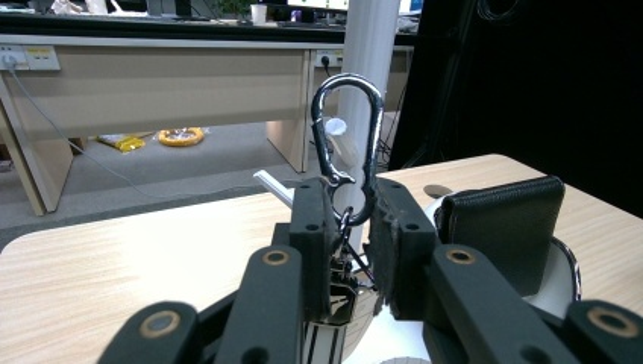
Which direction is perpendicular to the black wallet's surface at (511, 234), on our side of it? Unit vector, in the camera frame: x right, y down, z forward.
x=0.23, y=0.35, z=-0.91

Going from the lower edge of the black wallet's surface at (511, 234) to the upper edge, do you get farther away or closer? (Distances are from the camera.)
Closer.

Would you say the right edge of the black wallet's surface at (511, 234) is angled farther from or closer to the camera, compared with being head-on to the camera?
Farther from the camera.

